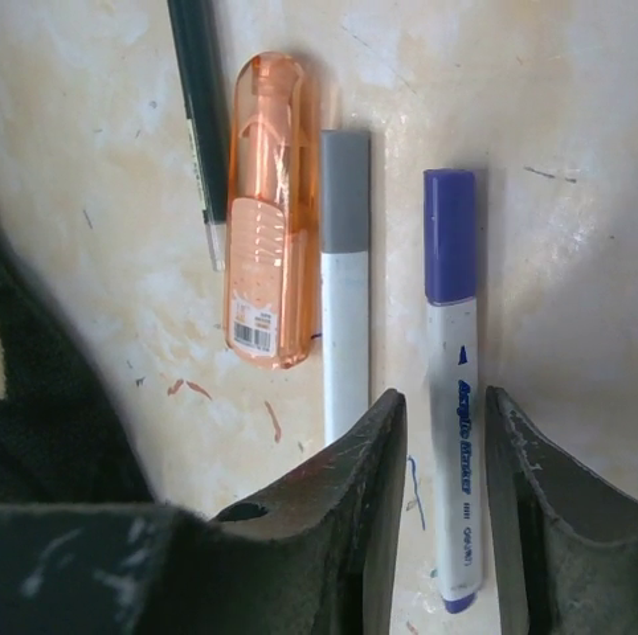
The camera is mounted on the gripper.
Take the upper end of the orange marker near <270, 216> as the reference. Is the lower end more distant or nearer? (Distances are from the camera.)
more distant
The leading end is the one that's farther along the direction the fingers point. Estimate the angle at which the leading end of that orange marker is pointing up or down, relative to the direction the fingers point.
57° up
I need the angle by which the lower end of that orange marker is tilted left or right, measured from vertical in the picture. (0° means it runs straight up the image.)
2° left
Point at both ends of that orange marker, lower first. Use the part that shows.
<266, 367> and <277, 53>
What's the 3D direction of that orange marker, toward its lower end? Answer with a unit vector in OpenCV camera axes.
(-0.05, 0.95, 0.30)
